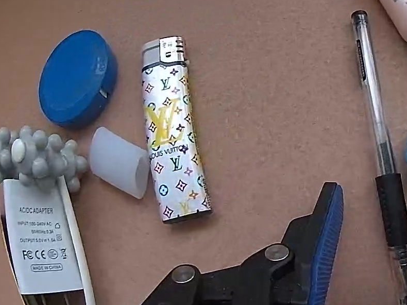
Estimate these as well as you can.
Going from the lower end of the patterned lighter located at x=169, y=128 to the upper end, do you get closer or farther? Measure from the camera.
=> farther
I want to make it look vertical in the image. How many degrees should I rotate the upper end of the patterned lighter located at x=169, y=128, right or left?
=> turn it 7 deg right
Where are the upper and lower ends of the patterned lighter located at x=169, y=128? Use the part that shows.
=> x=163, y=37 and x=186, y=218
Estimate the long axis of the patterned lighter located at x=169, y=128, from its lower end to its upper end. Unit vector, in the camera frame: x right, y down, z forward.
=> [-0.18, -0.95, 0.27]
